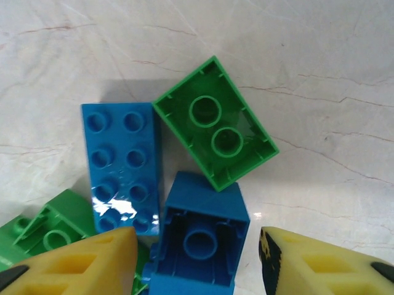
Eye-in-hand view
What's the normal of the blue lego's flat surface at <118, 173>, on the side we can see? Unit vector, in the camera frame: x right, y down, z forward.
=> (-0.04, 0.23, -0.97)
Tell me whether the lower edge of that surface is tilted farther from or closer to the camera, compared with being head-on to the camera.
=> farther
